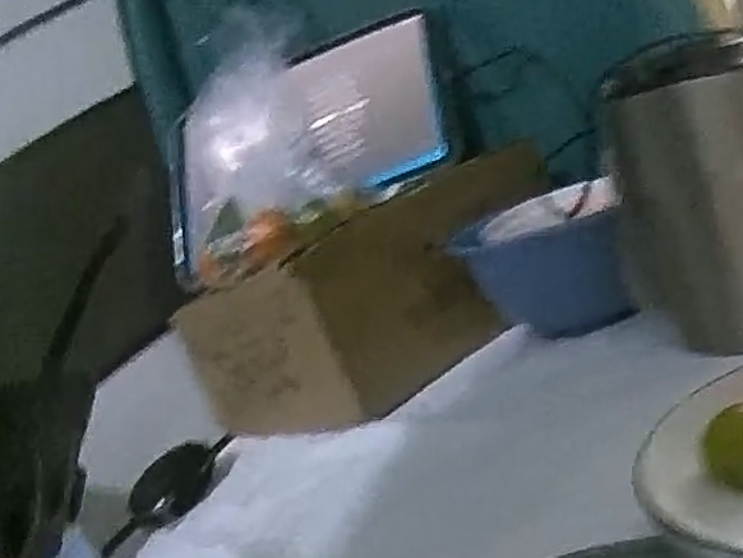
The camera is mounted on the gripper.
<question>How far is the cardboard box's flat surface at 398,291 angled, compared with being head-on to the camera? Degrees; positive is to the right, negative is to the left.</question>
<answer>35</answer>
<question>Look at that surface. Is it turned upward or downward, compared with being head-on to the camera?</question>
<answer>Upward</answer>
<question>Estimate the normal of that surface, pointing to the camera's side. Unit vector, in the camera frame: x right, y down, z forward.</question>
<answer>[0.54, -0.13, -0.83]</answer>
